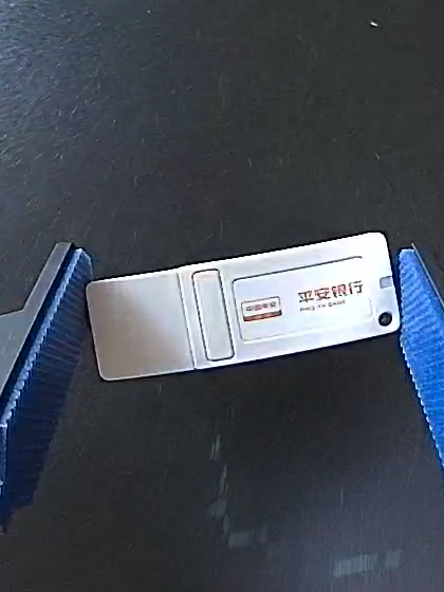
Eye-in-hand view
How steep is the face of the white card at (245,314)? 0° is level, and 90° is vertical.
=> 16°.
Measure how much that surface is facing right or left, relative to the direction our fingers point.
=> 0°.
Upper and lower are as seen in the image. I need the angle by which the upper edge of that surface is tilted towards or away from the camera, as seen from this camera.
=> 7° towards the camera.
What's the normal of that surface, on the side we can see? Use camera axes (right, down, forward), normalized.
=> (-0.01, 0.09, -1.00)
